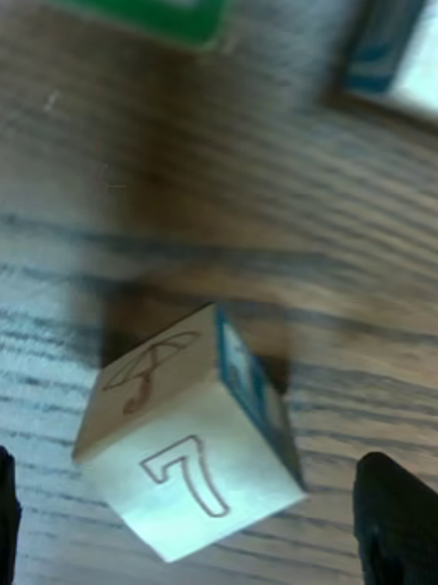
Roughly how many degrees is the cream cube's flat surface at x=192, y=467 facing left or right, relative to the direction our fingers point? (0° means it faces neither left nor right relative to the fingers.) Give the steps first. Normal (right, down, forward): (0.03, 0.34, -0.94)
Fingers: (-0.03, -0.44, 0.90)
Result: 0°
